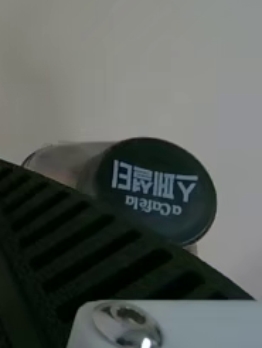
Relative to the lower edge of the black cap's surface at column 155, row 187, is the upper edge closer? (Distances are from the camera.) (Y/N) N
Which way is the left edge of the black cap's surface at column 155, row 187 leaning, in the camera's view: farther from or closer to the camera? closer
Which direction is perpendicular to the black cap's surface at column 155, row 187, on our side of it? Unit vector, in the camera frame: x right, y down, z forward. x=0.37, y=-0.24, z=-0.90
